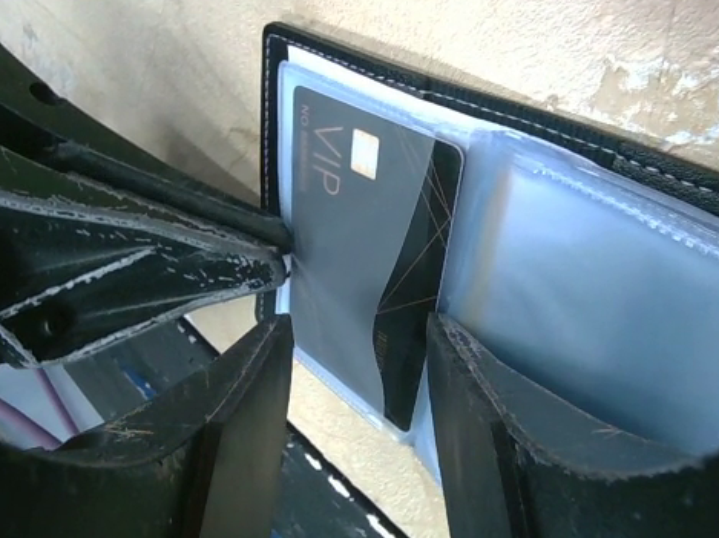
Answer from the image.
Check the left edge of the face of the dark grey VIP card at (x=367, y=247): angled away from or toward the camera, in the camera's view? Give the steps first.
Normal (right, down, forward): [-0.67, 0.33, -0.66]
Result: Away
